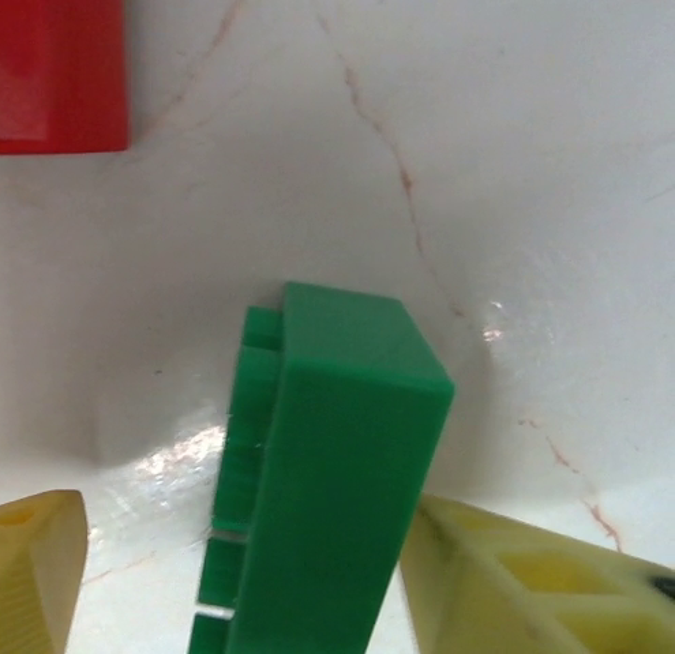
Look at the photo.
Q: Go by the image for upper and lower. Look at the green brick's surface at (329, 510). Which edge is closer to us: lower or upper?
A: Upper
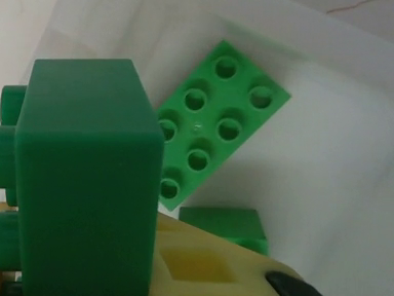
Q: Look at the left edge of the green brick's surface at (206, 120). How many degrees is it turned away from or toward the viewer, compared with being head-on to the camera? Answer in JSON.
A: {"direction": "none", "degrees": 0}
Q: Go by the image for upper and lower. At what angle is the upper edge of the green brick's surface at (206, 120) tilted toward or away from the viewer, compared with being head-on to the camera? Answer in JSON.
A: {"direction": "toward", "degrees": 4}
